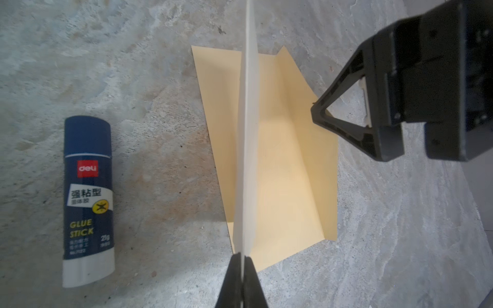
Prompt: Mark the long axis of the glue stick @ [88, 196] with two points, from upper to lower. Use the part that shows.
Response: [86, 116] and [91, 282]

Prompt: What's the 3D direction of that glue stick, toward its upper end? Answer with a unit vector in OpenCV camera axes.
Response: [-0.16, -0.97, 0.19]

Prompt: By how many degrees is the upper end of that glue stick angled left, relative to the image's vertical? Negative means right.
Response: 2

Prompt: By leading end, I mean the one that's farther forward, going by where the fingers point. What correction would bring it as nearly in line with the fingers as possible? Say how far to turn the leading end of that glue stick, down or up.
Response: Turn it 55° down.

